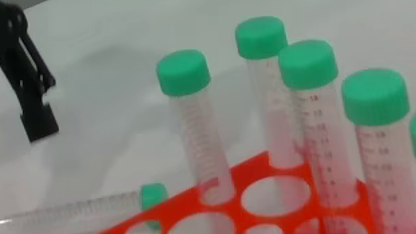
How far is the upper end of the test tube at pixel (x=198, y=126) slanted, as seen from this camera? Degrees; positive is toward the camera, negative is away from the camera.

40

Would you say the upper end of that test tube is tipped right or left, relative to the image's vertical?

left

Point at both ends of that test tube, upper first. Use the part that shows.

(x=177, y=51) and (x=219, y=204)

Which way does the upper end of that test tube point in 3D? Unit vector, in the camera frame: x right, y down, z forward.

(-0.20, -0.75, -0.63)

